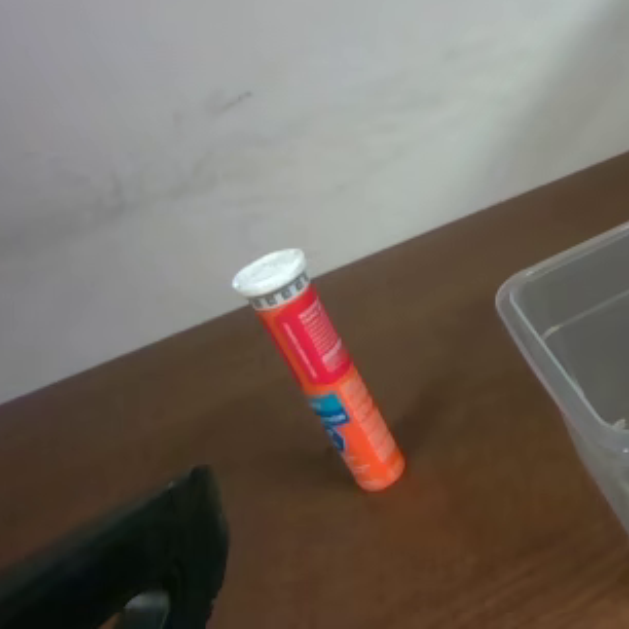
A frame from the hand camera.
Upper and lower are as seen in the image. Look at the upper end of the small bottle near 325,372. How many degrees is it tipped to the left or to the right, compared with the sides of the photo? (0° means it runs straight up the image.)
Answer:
29° left
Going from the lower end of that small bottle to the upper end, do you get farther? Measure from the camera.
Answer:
no
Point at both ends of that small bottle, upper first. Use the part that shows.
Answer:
261,257 and 388,486
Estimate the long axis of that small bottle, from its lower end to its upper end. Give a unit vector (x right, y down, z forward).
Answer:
(-0.41, -0.79, -0.45)
